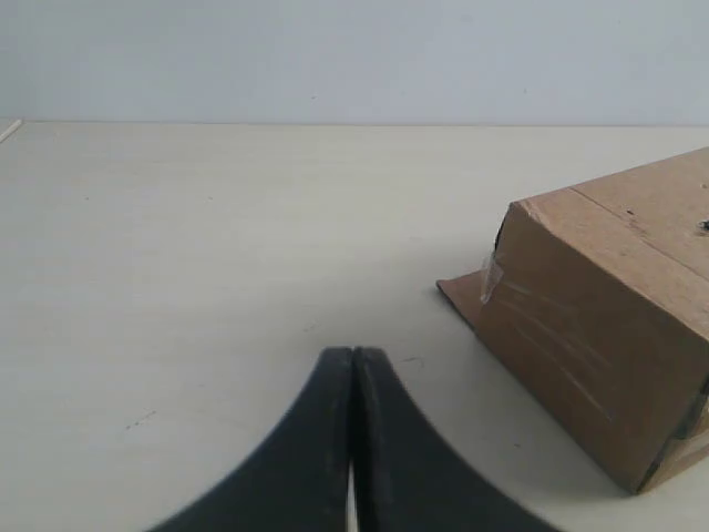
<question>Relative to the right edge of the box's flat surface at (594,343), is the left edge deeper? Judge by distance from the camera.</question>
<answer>Yes</answer>
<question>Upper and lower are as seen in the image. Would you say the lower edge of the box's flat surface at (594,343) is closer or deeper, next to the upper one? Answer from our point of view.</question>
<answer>Deeper</answer>
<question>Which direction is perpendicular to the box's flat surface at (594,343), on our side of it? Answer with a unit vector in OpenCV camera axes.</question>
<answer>[-0.88, 0.23, -0.42]</answer>
